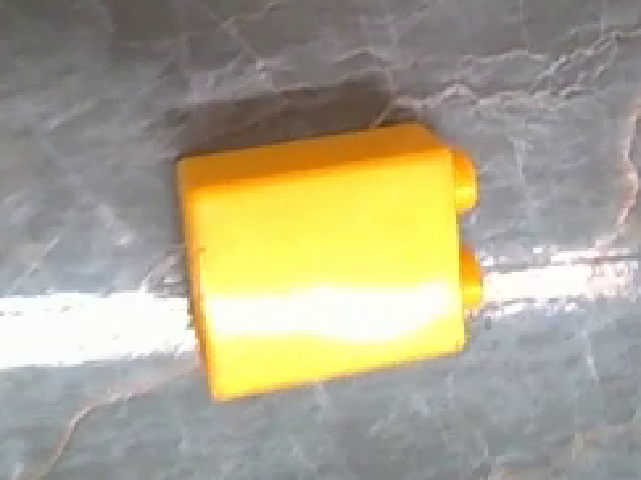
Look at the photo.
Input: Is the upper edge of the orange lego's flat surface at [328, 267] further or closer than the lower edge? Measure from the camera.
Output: closer
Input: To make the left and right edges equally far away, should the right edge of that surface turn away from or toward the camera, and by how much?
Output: turn it 16° toward the camera
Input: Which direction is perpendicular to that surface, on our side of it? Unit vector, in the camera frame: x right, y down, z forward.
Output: x=0.24, y=0.35, z=-0.90
